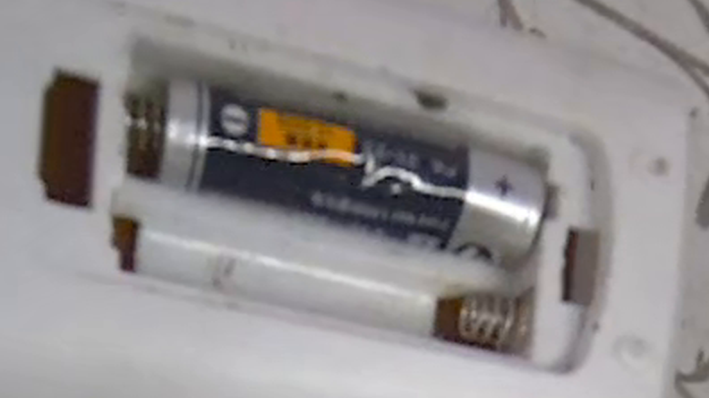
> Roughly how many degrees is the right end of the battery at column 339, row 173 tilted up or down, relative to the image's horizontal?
Down by 14°.
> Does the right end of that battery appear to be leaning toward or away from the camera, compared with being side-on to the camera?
Away.
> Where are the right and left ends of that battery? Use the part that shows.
column 545, row 223 and column 124, row 121
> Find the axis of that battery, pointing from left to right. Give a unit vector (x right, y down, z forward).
(0.95, 0.18, 0.25)
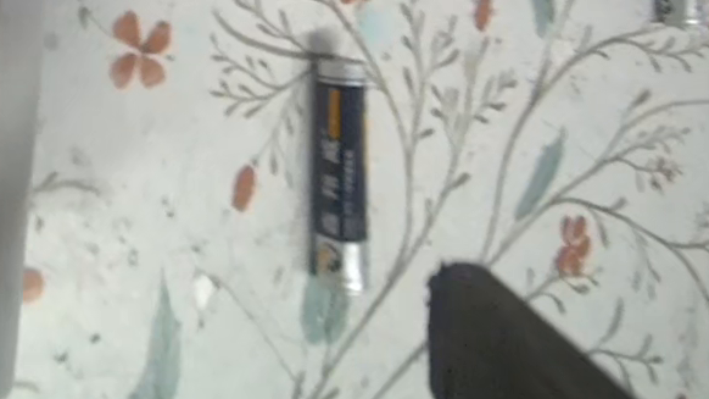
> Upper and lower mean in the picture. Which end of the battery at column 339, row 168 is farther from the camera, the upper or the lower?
Lower.
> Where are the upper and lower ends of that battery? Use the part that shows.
column 340, row 55 and column 338, row 291
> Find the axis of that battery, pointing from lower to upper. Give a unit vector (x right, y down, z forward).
(0.07, -0.93, -0.35)
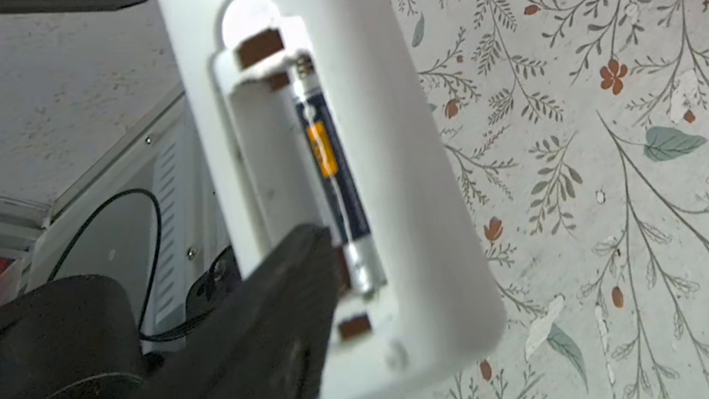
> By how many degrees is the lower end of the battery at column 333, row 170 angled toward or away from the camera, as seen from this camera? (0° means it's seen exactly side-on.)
Away by 2°.
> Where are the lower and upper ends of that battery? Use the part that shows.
column 372, row 292 and column 296, row 57
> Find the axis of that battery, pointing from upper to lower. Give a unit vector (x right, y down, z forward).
(0.38, 0.92, 0.08)
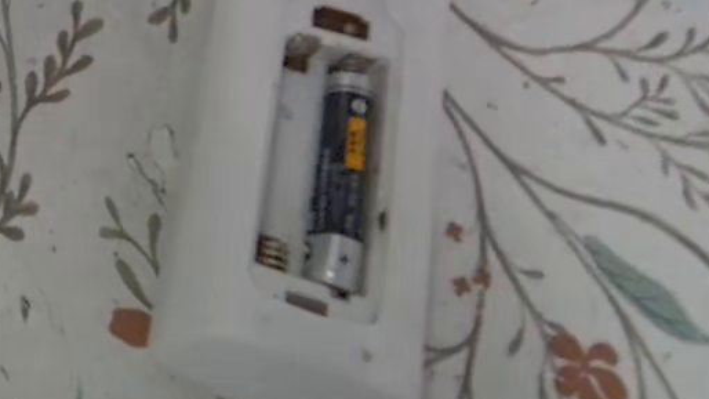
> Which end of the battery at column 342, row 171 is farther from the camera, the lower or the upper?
Upper.
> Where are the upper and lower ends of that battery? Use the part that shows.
column 355, row 54 and column 328, row 290
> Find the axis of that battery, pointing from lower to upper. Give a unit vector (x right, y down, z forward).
(0.14, -0.95, 0.28)
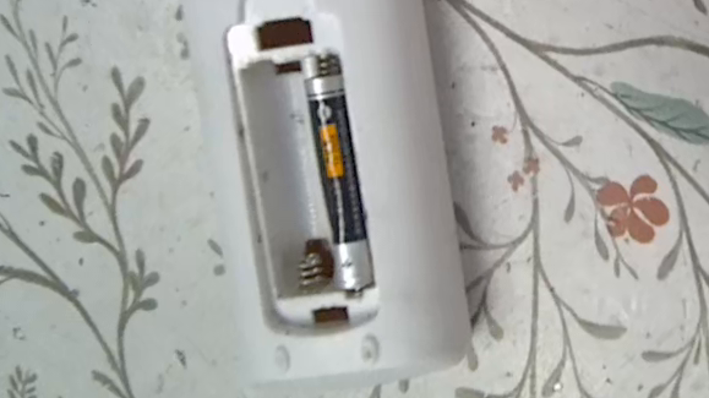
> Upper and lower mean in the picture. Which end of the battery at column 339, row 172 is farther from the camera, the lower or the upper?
Lower.
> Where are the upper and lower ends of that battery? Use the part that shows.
column 318, row 54 and column 359, row 292
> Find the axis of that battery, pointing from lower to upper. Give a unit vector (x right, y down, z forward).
(-0.20, -0.96, -0.18)
